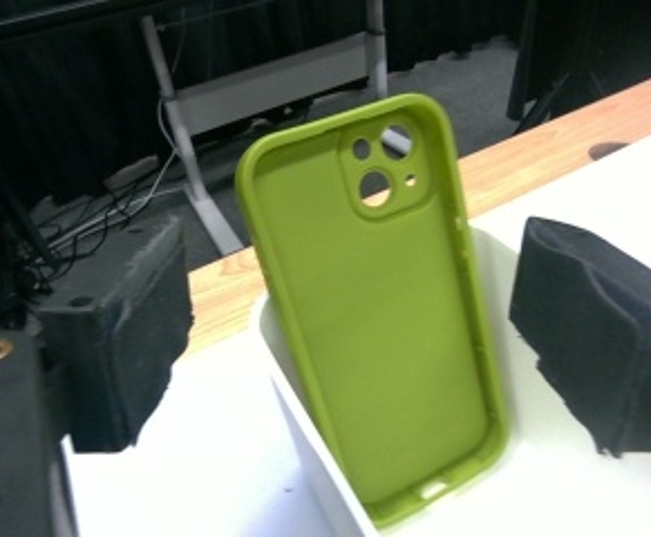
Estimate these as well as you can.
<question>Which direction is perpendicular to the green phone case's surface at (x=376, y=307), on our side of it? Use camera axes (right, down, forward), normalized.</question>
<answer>(0.36, 0.17, -0.92)</answer>
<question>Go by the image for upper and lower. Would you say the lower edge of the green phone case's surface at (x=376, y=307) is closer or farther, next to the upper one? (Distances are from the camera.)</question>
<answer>Farther</answer>
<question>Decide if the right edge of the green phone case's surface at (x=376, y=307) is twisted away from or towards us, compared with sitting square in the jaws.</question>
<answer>Away</answer>
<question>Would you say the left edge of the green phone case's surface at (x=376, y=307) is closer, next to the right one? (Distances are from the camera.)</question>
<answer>Yep</answer>
